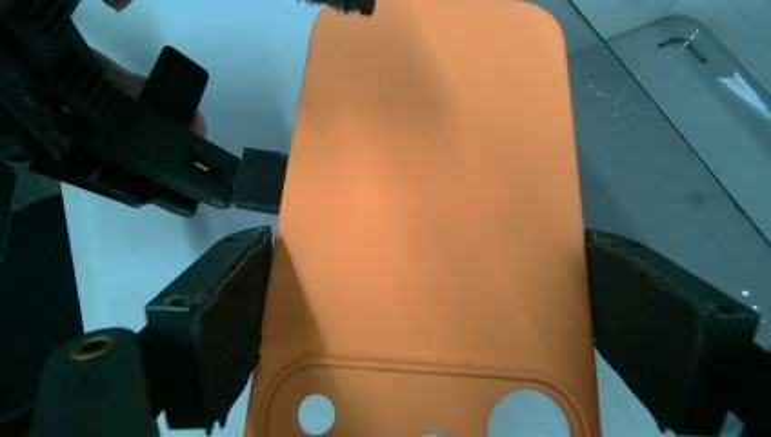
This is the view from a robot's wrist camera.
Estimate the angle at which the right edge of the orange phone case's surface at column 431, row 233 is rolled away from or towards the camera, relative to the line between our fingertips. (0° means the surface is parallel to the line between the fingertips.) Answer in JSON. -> {"direction": "towards", "degrees": 2}
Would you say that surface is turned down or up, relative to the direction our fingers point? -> up
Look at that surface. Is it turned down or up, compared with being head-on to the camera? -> up
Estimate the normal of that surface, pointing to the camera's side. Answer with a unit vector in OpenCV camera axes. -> x=-0.02, y=-0.29, z=-0.96
